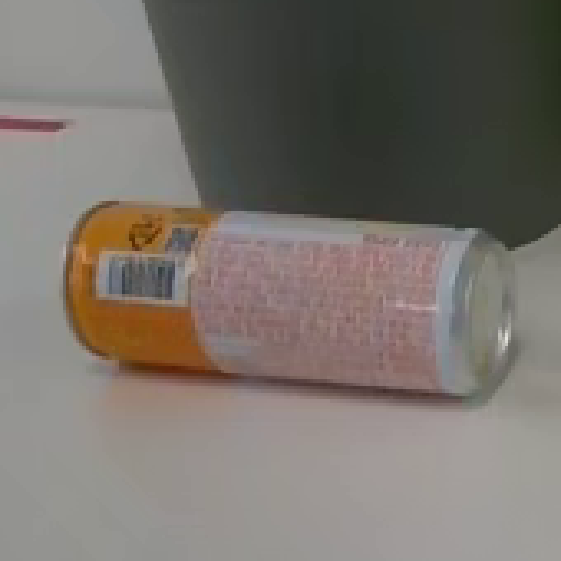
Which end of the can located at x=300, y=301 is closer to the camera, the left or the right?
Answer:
right
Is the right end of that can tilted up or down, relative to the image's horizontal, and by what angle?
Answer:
down by 6 deg
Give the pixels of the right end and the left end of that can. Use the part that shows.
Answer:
x=513, y=323 and x=63, y=276
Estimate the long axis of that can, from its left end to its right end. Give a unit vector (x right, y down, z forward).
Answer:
x=0.88, y=0.08, z=-0.46
